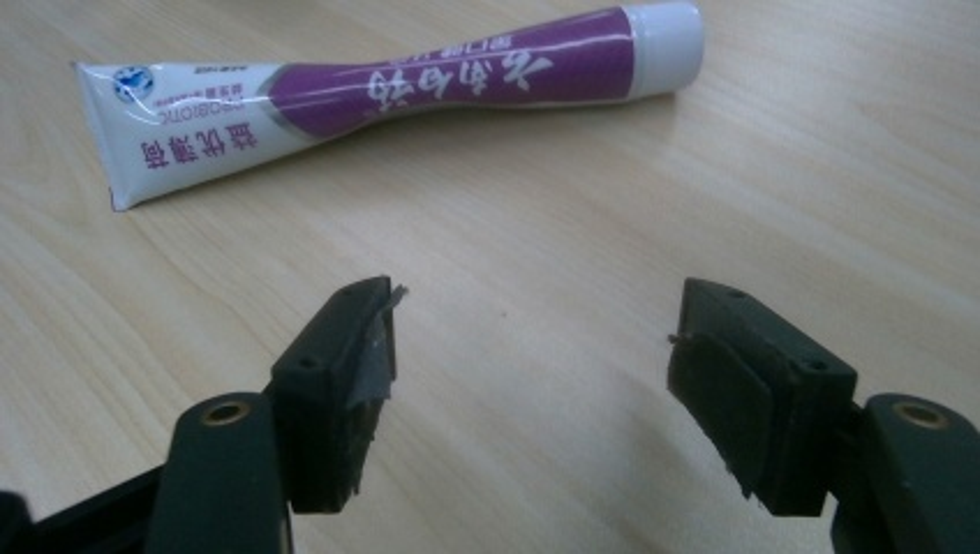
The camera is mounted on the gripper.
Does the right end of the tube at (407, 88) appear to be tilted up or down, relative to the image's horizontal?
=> up
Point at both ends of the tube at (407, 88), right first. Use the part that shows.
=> (701, 41) and (84, 141)
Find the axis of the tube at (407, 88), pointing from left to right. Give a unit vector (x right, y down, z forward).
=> [0.99, -0.15, -0.02]
